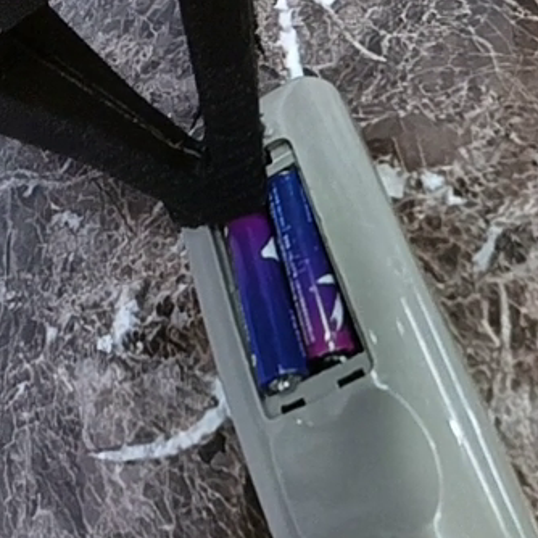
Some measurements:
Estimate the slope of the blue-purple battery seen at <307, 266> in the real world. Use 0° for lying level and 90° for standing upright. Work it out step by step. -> Ends: upper <280, 171>; lower <335, 362>
Axis, lower to upper (right, down, forward): [-0.23, -0.87, 0.44]
Up: [-0.43, -0.32, -0.84]
Result: 0 deg
